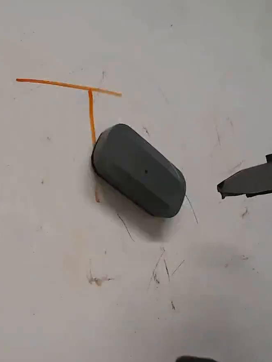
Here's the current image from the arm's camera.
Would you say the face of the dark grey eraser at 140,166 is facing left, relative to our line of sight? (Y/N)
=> N
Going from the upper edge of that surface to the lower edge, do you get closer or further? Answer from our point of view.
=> closer
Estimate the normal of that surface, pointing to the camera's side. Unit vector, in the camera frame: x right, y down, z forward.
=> [0.70, -0.13, -0.71]
